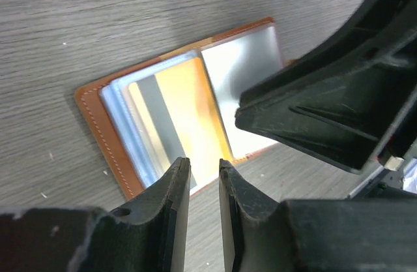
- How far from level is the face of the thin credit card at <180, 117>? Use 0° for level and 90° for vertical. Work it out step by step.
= Normal (right, down, forward): [0.57, 0.16, -0.80]
Up: [0.57, 0.15, -0.81]
Result: 1 deg
